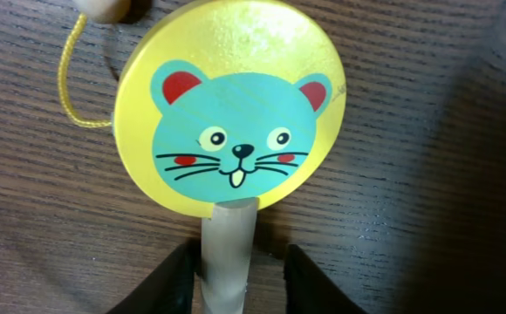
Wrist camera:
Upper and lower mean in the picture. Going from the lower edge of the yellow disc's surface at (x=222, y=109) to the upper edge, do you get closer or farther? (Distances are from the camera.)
Closer.
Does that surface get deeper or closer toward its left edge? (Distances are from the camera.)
Closer.
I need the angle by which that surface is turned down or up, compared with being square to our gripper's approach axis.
5 degrees down.
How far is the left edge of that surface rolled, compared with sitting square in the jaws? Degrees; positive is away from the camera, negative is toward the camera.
-15
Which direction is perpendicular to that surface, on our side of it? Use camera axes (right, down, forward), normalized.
[0.29, 0.50, -0.81]
